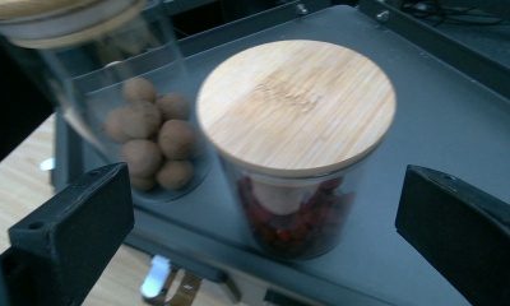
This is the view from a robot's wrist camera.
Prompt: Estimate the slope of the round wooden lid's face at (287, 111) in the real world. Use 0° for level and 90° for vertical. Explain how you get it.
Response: Normal (right, down, forward): [-0.09, -0.62, -0.78]
Up: [-0.08, -0.60, -0.80]
Result: 1 degree

